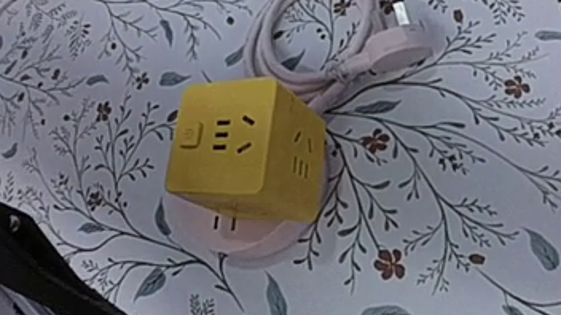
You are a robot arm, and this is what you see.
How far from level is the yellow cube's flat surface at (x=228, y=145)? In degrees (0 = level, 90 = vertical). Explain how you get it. Normal (right, down, forward): [-0.47, -0.30, -0.83]
Up: [-0.48, -0.30, -0.83]
Result: 1 degree
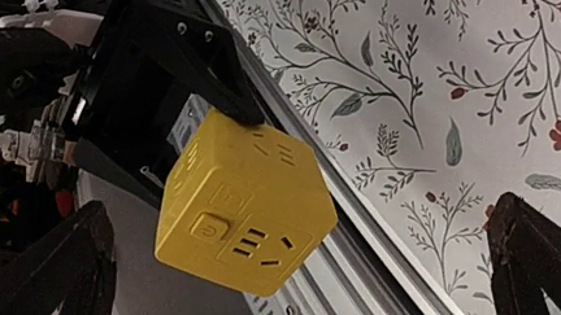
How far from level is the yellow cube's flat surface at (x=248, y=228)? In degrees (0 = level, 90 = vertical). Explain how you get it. Normal (right, down, forward): [0.13, 0.52, -0.85]
Up: [-0.77, -0.08, -0.63]
Result: 67 degrees
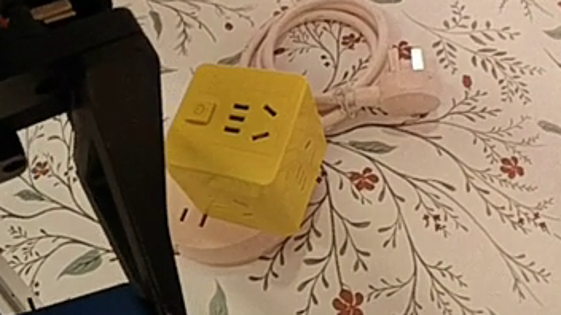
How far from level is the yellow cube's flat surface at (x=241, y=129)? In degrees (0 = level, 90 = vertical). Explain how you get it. Normal (right, down, forward): [-0.20, -0.49, -0.85]
Up: [-0.21, -0.49, -0.85]
Result: 1 degree
